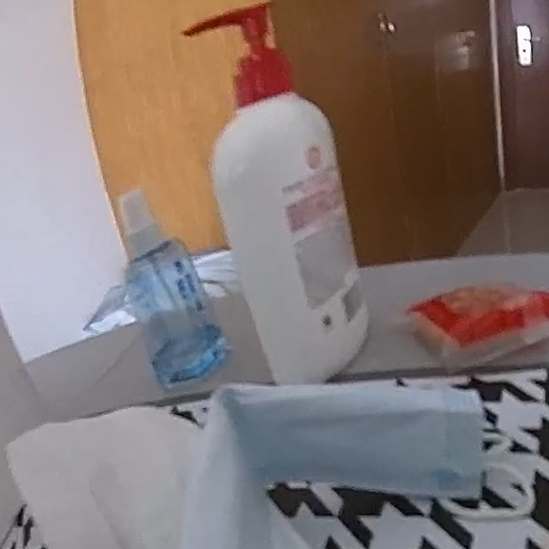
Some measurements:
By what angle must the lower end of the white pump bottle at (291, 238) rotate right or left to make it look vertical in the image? Turn it left by 13°.
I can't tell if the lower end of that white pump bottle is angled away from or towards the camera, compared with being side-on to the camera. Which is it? Away.
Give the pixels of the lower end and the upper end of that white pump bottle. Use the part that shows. (327, 379) and (264, 97)
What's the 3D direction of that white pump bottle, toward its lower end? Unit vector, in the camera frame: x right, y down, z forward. (0.29, 0.92, 0.25)
